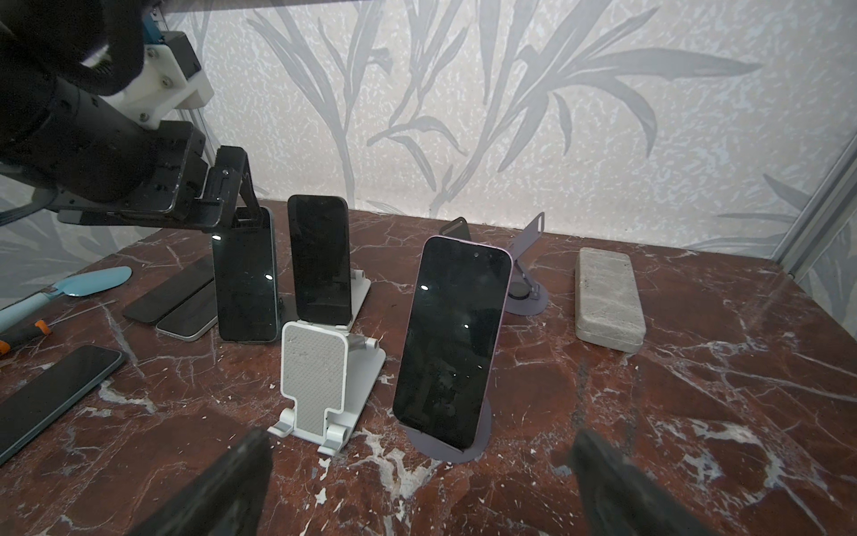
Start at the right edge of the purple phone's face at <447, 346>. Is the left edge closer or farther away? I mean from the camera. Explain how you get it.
Normal (right, down, forward): [-0.31, -0.03, -0.95]
Result: farther away
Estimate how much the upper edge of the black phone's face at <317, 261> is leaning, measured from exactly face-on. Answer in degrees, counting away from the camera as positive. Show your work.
Normal (right, down, forward): [-0.13, 0.28, -0.95]
Result: -17
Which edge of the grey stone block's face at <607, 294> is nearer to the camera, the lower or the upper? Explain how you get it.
Normal (right, down, forward): [-0.03, -0.82, -0.57]
Result: the lower edge
